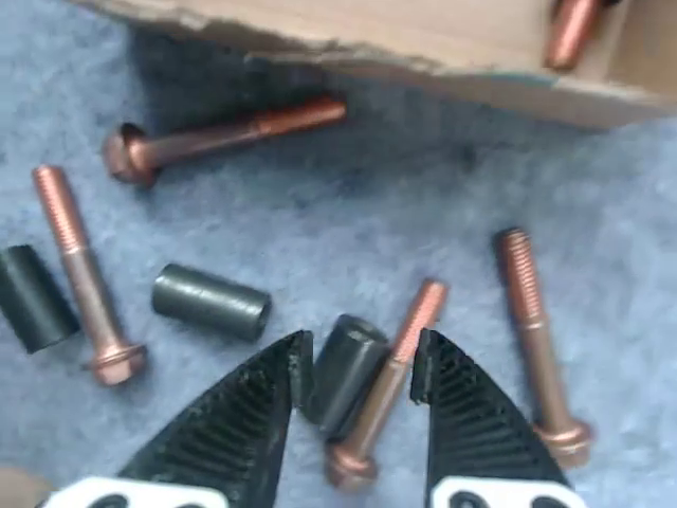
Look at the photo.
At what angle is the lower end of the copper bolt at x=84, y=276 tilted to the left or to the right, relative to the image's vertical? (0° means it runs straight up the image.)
Right by 20 degrees
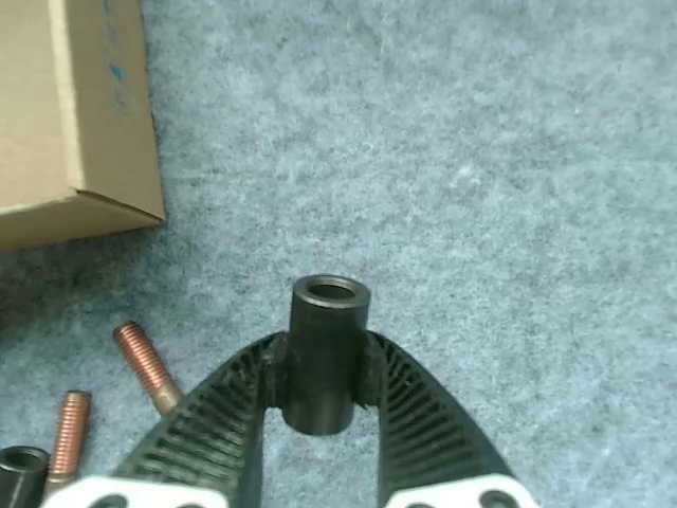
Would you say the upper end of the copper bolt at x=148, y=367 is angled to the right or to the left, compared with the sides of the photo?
Left
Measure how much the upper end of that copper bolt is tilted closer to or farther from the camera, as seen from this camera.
Farther by 10 degrees
